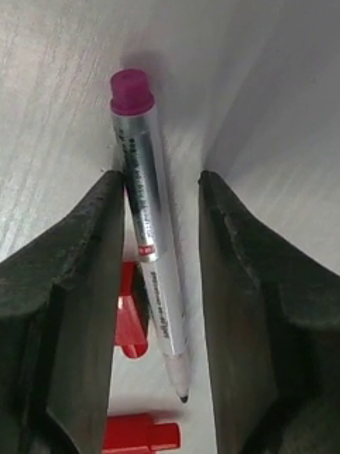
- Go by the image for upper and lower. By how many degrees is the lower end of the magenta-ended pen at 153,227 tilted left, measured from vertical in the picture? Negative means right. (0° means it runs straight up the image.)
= -9
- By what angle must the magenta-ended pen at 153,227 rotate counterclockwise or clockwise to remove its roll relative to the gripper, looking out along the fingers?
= Turn it 7 deg clockwise.
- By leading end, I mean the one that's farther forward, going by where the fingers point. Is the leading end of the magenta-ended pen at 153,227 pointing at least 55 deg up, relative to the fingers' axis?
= Yes.
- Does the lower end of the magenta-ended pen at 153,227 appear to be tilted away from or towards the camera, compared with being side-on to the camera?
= Away from the camera.
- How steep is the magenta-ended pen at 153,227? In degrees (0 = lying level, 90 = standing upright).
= 0 deg.
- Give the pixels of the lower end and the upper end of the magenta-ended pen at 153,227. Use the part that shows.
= 181,401 and 127,69
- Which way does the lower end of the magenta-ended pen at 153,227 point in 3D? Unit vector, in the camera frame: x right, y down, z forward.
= [0.10, 0.72, 0.68]
